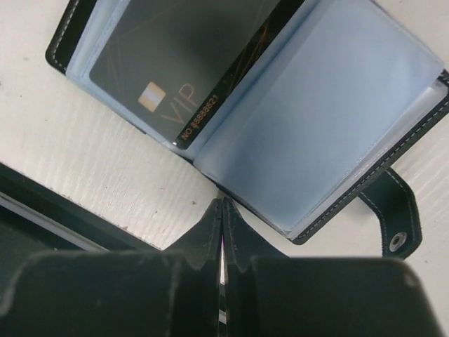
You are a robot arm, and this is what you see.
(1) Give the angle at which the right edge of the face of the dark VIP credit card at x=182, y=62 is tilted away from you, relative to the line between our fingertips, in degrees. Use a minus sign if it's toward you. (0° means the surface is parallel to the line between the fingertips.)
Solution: -5
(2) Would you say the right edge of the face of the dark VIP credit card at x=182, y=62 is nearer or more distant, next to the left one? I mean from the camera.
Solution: nearer
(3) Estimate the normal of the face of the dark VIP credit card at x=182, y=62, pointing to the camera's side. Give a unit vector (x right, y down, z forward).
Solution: [-0.10, 0.36, -0.93]
